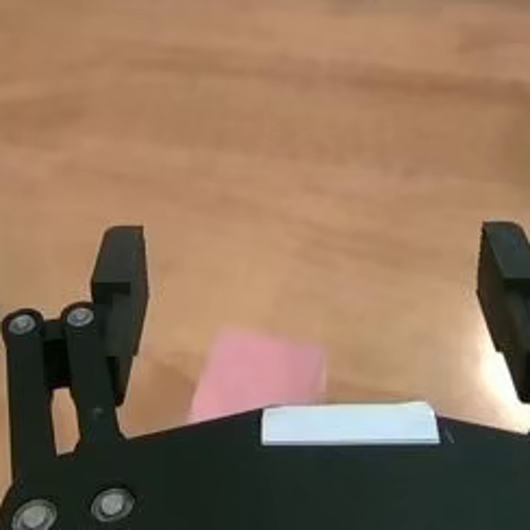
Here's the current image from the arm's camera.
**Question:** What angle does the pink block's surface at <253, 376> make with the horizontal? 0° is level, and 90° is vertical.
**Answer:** 2°

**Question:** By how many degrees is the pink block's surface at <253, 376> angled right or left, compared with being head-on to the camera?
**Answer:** 2° left

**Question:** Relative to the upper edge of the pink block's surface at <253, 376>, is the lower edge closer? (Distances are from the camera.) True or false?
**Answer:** true

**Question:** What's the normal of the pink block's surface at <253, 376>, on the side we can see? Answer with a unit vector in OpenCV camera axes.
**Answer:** (-0.02, -0.64, -0.77)

